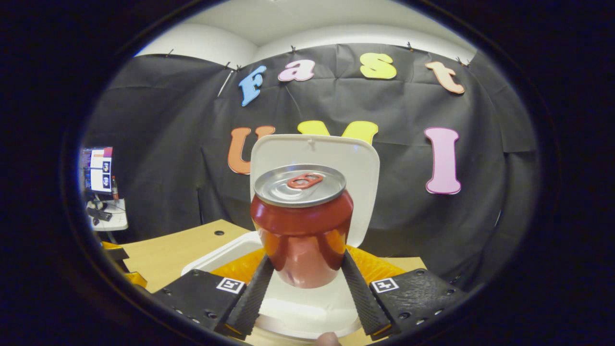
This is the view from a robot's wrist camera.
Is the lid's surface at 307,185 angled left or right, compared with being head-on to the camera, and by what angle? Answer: 5° left.
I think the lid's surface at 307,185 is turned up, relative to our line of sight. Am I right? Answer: Yep.
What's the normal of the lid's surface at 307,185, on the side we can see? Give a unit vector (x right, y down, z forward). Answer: x=-0.05, y=-0.86, z=-0.51
